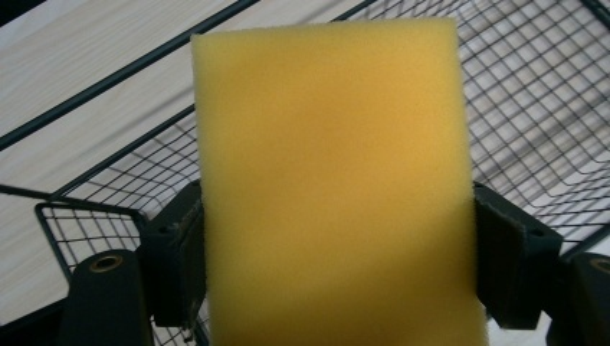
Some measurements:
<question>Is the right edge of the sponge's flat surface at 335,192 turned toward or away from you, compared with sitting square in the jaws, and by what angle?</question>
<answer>2 degrees away from me</answer>
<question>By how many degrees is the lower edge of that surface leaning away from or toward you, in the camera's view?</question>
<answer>5 degrees away from me</answer>
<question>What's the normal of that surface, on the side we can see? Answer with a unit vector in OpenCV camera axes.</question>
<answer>x=0.03, y=0.02, z=-1.00</answer>
